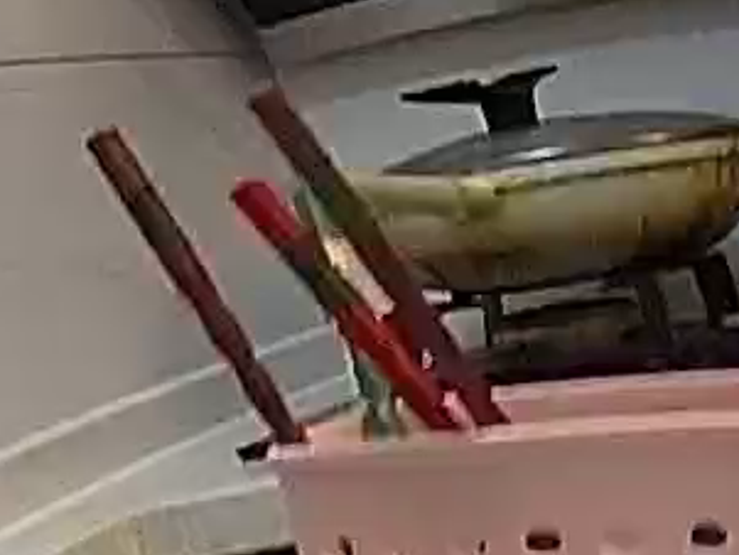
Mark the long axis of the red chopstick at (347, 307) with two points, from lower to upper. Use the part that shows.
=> (454, 437) and (238, 181)
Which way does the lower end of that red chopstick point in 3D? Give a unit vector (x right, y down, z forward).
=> [0.61, 0.79, -0.04]
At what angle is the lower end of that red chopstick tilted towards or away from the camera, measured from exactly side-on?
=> 2 degrees towards
